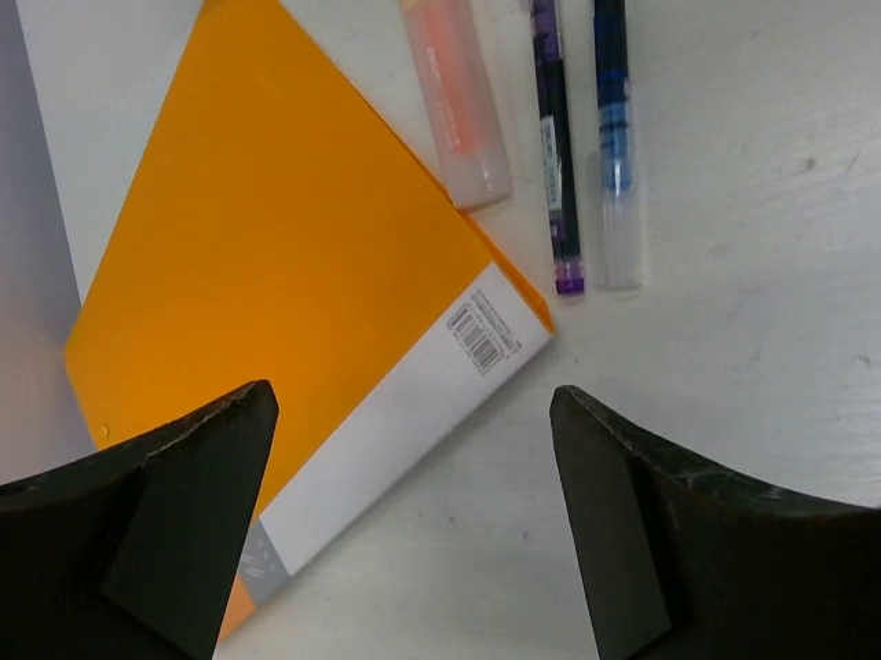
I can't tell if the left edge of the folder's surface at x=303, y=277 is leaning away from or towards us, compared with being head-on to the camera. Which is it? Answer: Away from us.
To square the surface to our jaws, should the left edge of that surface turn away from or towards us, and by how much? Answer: Turn it towards us by 33°.
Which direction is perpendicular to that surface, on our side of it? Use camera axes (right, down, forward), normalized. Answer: [-0.54, 0.12, -0.83]
